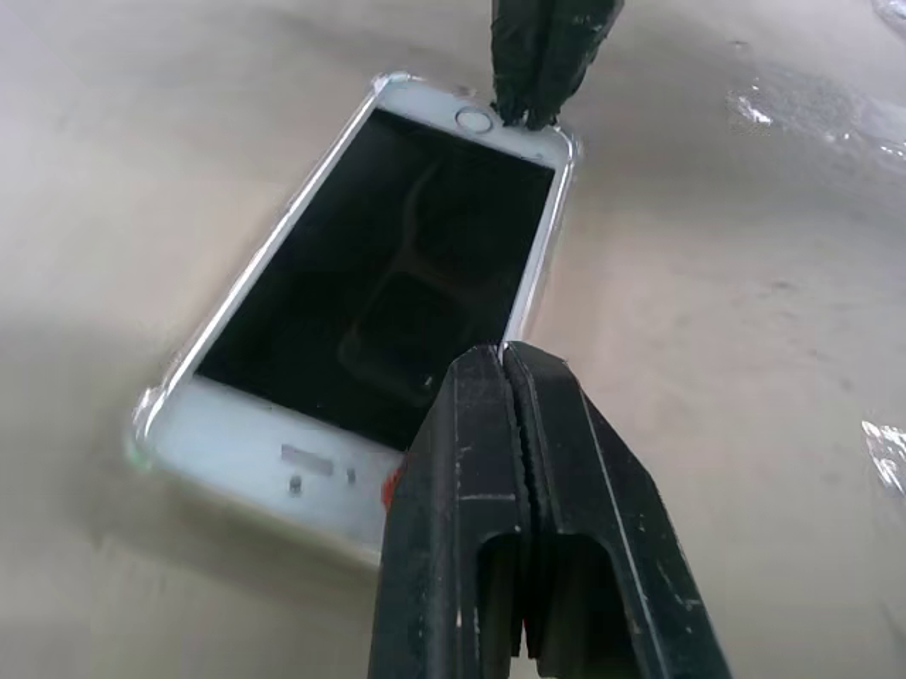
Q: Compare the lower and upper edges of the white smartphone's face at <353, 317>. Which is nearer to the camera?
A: Lower.
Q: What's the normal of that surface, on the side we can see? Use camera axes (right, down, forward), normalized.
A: (0.13, -0.54, -0.83)
